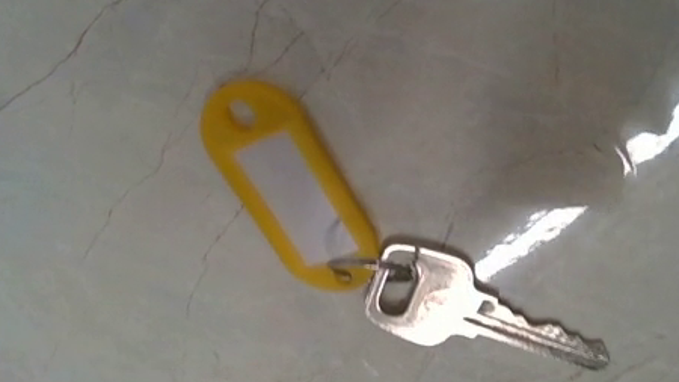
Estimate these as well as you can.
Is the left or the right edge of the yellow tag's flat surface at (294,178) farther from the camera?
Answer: Left
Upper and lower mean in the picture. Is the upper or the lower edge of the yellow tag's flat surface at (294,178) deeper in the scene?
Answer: Lower
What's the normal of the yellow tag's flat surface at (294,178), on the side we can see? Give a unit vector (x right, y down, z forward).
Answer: [-0.27, 0.51, -0.82]
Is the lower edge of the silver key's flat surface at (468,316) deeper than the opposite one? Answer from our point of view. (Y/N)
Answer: Y
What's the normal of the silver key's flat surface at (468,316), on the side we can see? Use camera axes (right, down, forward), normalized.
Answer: [-0.25, 0.52, -0.82]
